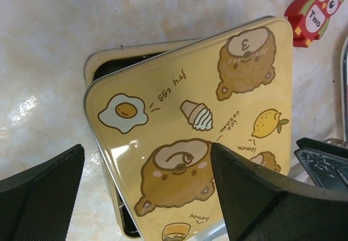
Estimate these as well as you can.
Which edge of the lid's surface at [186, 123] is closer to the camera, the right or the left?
the left edge
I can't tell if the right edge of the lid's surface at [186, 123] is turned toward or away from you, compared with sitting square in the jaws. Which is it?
away from me
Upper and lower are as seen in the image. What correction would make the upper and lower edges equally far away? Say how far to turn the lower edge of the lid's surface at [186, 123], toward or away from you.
turn it 23 degrees toward me
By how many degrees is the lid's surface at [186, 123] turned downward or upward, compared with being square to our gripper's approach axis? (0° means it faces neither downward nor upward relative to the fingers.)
30 degrees upward
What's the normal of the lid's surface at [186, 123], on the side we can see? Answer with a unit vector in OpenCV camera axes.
(0.44, 0.32, -0.84)
